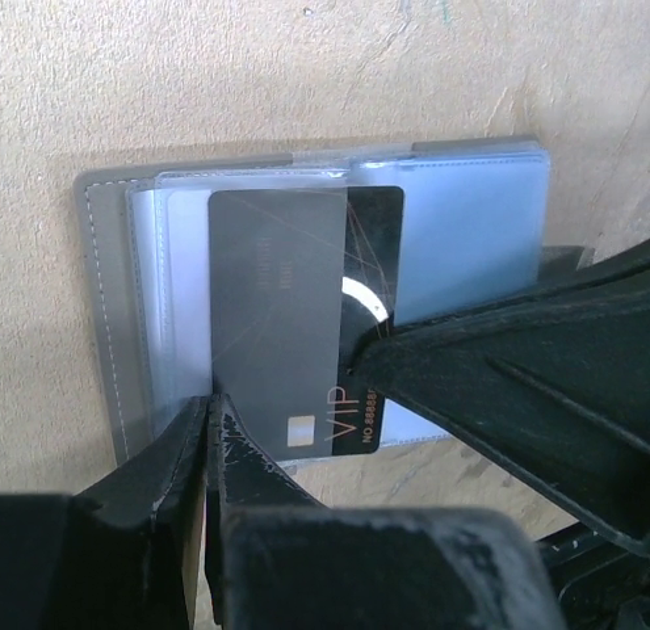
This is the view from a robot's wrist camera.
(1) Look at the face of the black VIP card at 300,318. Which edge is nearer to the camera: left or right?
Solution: left
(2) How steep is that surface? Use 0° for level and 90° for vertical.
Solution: 8°
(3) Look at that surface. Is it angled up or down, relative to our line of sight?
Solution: down
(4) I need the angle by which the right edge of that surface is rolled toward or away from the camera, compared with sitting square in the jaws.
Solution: 14° away
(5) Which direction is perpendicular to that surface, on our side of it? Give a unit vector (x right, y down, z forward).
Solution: (0.41, 0.31, -0.86)
